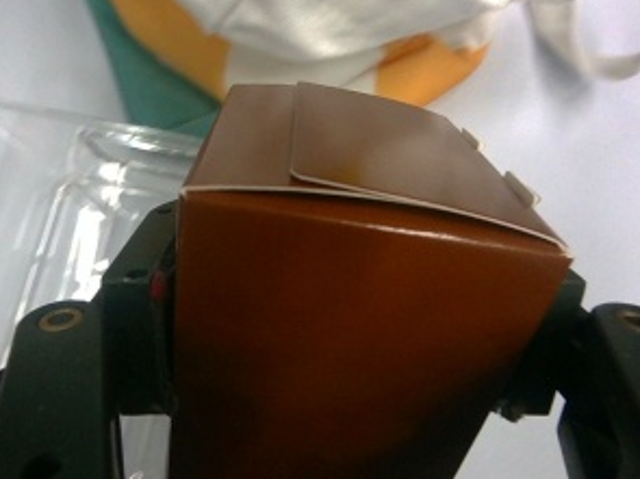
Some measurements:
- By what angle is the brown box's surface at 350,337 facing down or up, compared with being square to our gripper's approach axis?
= 10 degrees down
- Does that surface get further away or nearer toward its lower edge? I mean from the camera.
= Further away
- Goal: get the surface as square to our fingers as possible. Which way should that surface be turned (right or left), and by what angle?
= Turn it 2 degrees right
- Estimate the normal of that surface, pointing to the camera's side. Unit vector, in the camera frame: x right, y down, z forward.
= [0.05, 0.49, -0.87]
